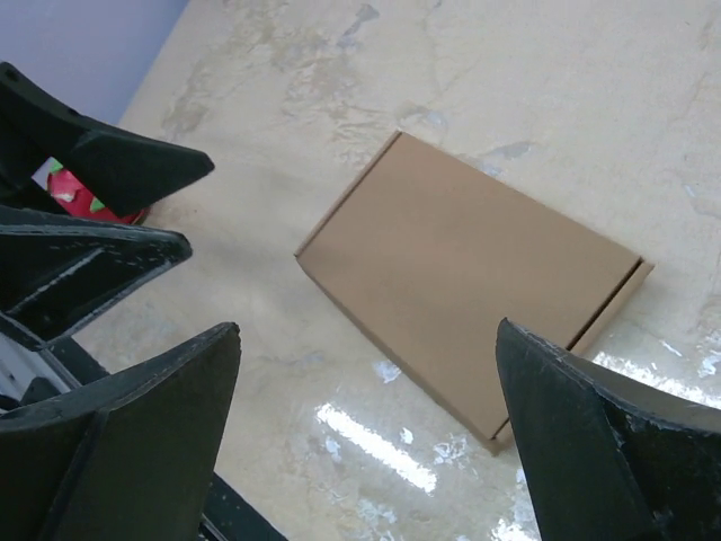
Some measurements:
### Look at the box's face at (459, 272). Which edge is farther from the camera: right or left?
The left edge.

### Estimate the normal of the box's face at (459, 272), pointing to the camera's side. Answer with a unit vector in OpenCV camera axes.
x=-0.46, y=-0.31, z=-0.83

